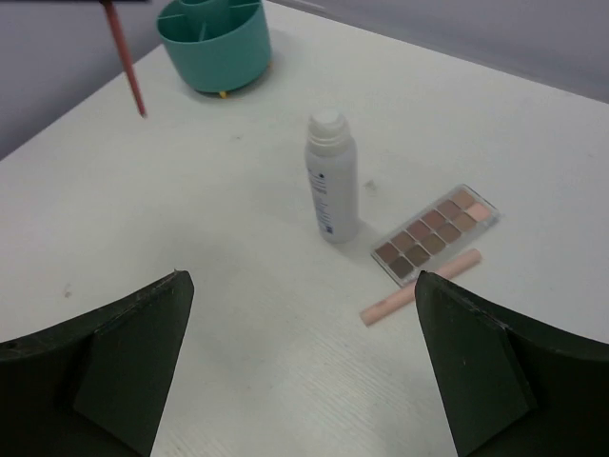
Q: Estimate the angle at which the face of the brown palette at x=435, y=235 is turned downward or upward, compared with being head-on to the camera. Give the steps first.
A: Normal (right, down, forward): x=-0.13, y=-0.53, z=-0.84
Result: up by 32°
